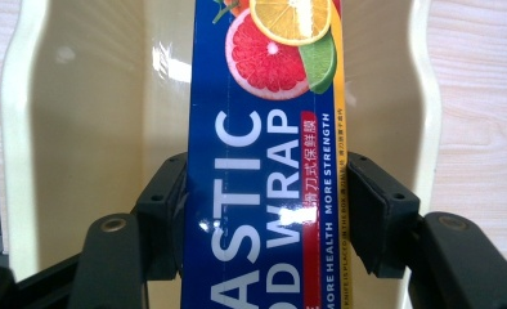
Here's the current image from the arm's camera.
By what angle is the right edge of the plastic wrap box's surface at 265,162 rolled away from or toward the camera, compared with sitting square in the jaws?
Away by 2 deg.
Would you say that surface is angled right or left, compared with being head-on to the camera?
Right.
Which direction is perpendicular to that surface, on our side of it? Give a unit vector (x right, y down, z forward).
(0.10, -0.14, -0.99)
